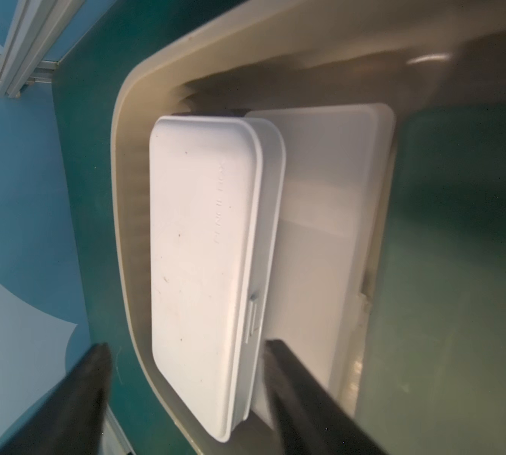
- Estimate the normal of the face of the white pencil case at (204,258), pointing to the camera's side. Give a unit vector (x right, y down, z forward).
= (-0.55, 0.20, -0.81)
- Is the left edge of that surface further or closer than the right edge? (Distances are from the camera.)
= further
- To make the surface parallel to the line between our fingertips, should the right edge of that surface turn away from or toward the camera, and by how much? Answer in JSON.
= {"turn": "away", "degrees": 49}
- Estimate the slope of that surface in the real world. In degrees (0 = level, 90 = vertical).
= 2°
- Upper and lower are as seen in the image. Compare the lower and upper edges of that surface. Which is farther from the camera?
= lower
